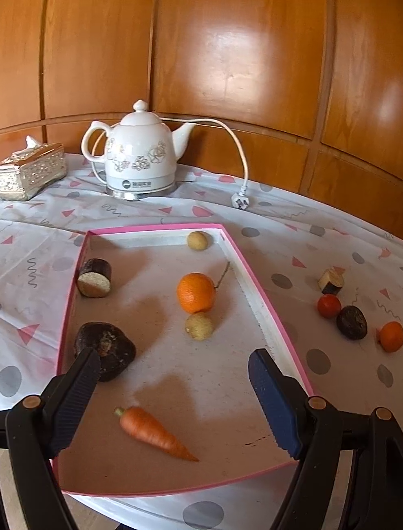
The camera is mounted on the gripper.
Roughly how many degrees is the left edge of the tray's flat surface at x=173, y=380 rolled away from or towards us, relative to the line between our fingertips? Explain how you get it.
Normal (right, down, forward): (0.12, -0.79, -0.60)
Line between the fingertips: (0.99, 0.01, 0.12)
Result: 2 degrees towards.
